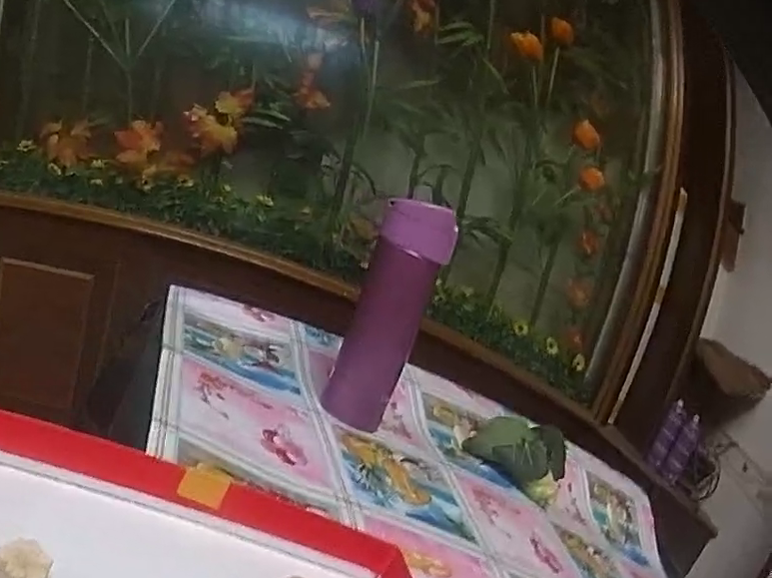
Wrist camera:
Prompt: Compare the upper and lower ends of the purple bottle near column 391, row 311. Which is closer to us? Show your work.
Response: Ends: upper column 429, row 198; lower column 344, row 422
Axis, lower to upper (right, down, forward): [0.40, -0.91, -0.11]
Result: The upper end.

